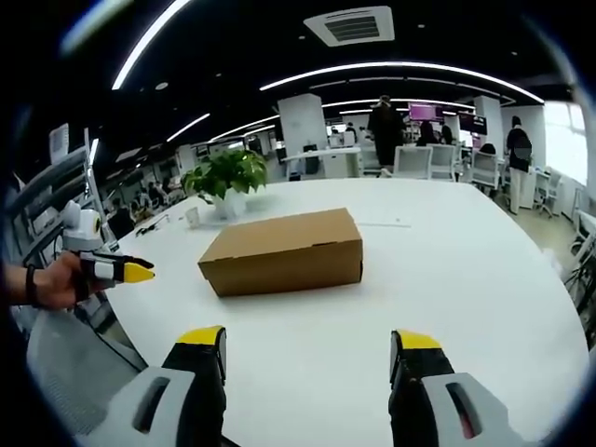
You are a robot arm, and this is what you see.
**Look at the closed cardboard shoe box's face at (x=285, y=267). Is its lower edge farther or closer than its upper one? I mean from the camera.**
Farther.

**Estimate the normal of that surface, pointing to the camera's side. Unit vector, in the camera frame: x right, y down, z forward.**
(-0.03, 0.45, -0.89)

